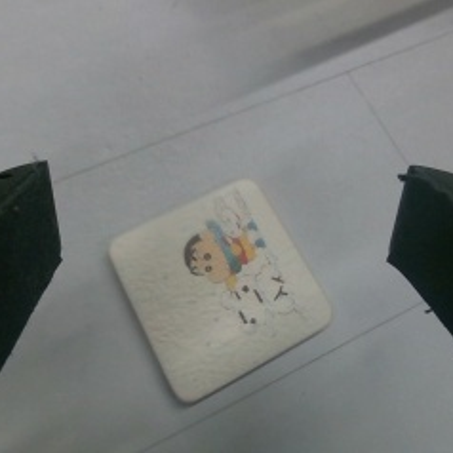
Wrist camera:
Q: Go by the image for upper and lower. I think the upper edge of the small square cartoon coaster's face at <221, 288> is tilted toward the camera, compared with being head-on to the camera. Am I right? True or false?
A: False.
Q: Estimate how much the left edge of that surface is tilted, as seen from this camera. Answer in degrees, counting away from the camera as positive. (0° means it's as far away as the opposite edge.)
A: -8
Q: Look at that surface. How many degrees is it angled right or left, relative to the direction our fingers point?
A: Right by 5°.
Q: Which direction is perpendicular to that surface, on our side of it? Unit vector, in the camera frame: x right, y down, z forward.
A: [0.14, -0.31, -0.94]
